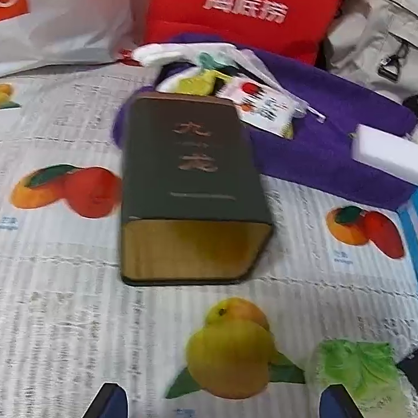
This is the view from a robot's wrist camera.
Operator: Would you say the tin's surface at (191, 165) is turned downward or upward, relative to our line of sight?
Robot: up
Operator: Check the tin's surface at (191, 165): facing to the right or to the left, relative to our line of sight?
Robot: right
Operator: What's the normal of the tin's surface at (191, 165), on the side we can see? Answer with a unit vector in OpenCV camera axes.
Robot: (0.19, -0.66, -0.73)
